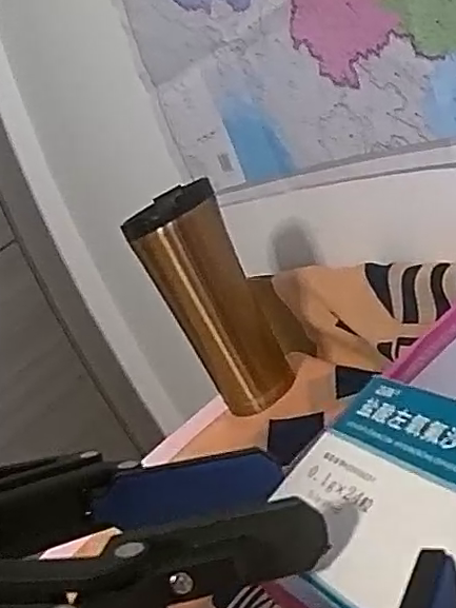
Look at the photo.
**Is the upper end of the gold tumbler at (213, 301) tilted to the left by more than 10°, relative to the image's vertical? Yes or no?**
yes

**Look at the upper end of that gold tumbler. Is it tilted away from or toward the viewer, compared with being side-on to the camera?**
toward

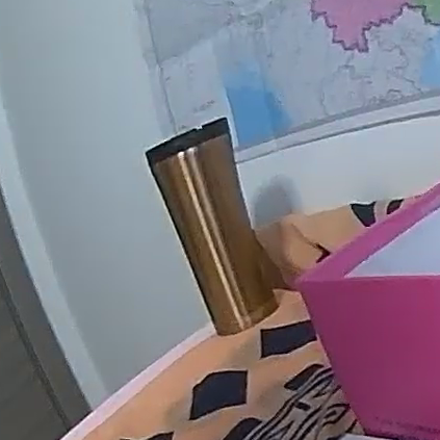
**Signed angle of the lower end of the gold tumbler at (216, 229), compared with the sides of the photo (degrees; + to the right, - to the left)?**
21

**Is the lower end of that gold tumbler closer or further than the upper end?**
further

